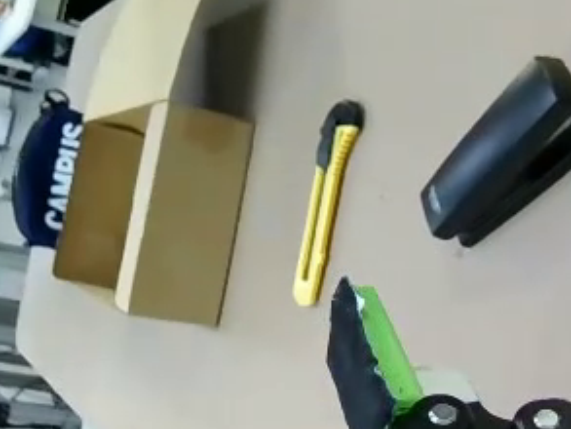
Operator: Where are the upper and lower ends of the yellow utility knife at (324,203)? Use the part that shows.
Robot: (342,99) and (303,306)
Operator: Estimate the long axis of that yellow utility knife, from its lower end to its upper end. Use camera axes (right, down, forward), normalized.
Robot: (0.18, -0.98, -0.06)
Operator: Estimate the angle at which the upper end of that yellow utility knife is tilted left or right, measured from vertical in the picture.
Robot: right by 11°
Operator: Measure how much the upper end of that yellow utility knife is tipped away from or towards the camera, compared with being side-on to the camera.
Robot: towards by 2°
